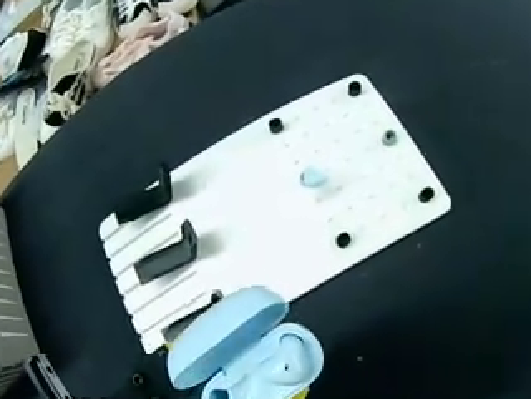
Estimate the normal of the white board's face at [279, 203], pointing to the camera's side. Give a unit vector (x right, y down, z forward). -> x=-0.20, y=-0.29, z=-0.94
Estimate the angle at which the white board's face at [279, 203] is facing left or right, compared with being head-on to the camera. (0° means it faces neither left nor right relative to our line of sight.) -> 9° left
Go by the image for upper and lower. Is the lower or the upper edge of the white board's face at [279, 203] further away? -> the upper edge
